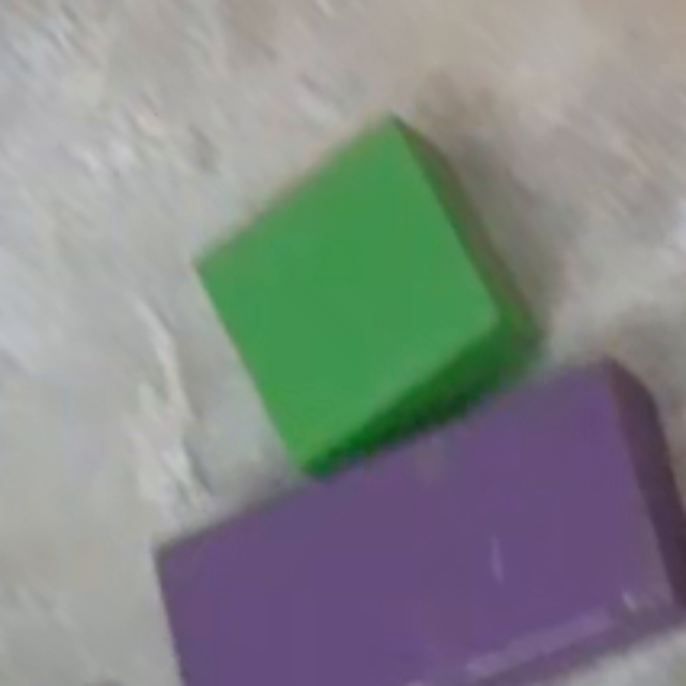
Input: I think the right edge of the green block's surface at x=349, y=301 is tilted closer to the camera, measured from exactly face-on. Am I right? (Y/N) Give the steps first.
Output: Normal (right, down, forward): [-0.54, -0.22, -0.81]
Result: Y
